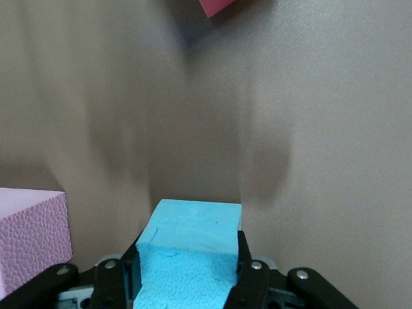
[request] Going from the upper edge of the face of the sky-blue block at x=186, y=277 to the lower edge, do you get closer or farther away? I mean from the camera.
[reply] Farther away.
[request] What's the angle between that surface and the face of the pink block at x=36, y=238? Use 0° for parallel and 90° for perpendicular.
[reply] 85°.
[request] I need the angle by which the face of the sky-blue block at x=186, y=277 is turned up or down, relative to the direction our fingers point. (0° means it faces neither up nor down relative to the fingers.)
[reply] Down by 4°.
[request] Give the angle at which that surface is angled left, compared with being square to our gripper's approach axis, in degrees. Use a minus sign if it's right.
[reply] 4
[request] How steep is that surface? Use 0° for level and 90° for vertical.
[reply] 4°.
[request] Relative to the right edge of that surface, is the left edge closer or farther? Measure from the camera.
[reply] Farther.
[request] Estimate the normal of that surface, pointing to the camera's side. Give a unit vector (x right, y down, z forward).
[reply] [-0.09, 0.14, -0.99]
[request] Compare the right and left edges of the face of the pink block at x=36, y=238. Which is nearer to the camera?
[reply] Left.
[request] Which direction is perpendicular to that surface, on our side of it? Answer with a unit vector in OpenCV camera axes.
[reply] [0.98, 0.02, -0.18]
